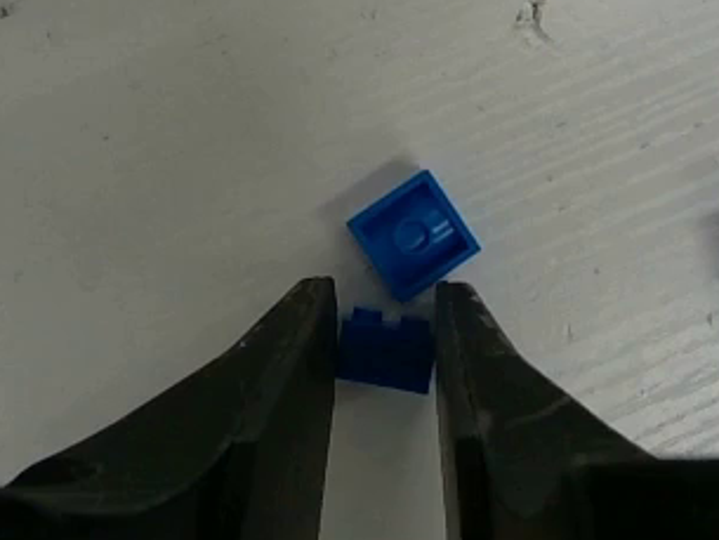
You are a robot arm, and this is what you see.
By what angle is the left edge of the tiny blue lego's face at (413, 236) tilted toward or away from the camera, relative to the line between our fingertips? Away by 1°.
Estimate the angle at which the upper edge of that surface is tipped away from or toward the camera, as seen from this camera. Away by 5°.
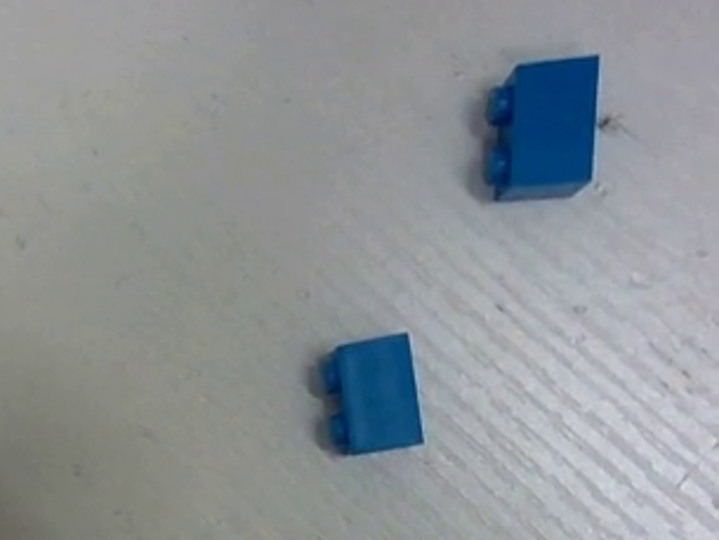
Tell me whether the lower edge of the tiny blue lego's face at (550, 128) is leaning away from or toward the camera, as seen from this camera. Toward.
